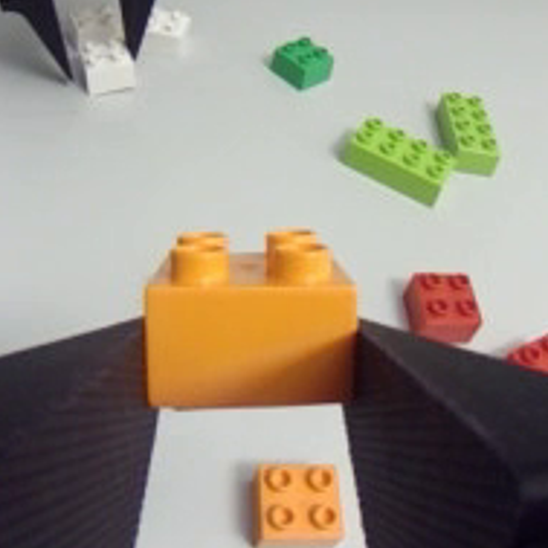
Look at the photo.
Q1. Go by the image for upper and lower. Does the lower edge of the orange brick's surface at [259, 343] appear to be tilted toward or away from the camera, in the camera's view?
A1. away from the camera

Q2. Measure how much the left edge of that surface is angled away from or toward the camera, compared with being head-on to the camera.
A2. 3 degrees toward the camera

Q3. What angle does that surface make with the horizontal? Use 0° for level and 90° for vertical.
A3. 54 degrees

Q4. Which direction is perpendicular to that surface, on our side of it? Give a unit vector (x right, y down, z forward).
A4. x=0.08, y=0.25, z=-0.96

